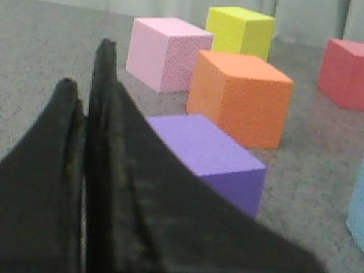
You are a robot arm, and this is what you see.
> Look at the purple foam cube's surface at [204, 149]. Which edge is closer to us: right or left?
left
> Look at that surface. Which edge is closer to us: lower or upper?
lower
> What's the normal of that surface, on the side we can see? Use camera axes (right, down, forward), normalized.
(0.20, -0.88, -0.43)
